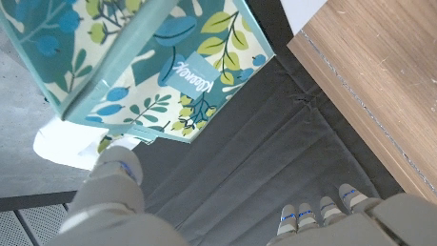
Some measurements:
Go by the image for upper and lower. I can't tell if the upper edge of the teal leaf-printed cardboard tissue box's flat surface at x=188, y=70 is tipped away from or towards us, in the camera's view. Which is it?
towards
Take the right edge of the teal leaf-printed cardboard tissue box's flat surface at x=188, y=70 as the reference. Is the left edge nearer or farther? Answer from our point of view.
nearer
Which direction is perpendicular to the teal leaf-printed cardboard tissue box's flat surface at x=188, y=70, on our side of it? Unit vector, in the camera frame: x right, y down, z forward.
(0.50, 0.71, -0.50)
